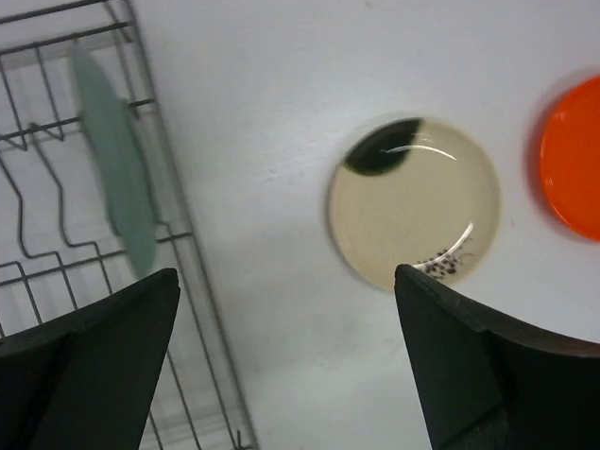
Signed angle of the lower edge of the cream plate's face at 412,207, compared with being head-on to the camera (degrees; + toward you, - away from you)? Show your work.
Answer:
Normal (right, down, forward): [0.03, 0.06, -1.00]
Result: -1
